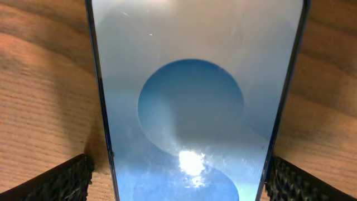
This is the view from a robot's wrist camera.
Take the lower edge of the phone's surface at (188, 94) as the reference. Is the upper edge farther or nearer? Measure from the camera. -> nearer
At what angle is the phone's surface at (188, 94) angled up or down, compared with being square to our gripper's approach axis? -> 4 deg up
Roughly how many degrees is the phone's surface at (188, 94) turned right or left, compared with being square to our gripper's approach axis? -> 1 deg left
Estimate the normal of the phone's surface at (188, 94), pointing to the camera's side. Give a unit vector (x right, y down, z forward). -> (-0.04, 0.38, -0.92)
